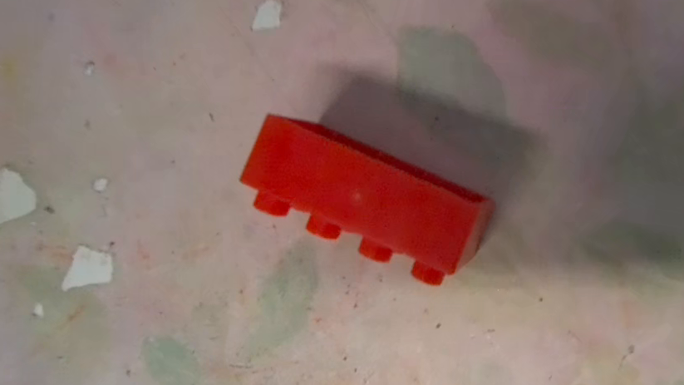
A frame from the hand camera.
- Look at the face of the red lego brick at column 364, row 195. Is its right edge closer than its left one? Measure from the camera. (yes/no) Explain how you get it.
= Normal (right, down, forward): [-0.27, 0.04, -0.96]
Result: yes
